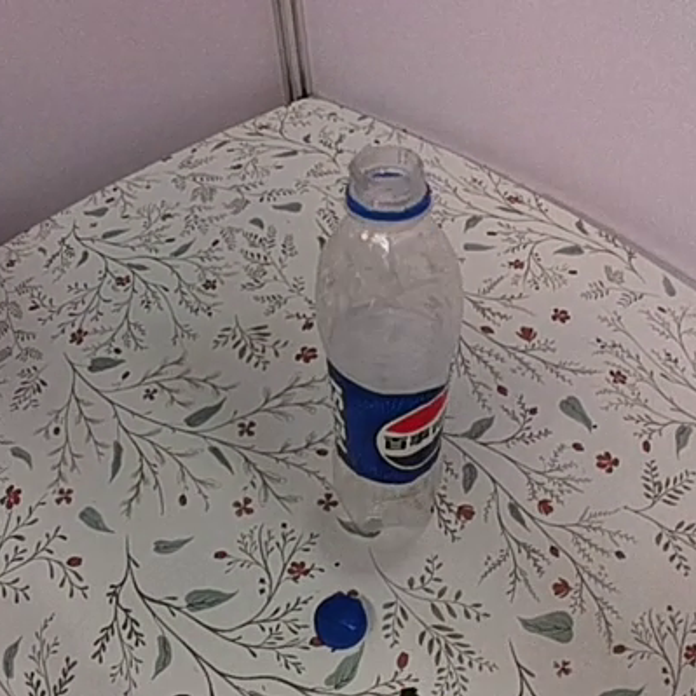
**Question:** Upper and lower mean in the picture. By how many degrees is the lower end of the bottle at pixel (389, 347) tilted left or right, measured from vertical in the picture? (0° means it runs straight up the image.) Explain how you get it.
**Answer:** Ends: lower (387, 547); upper (383, 147)
Result: Right by 1°.

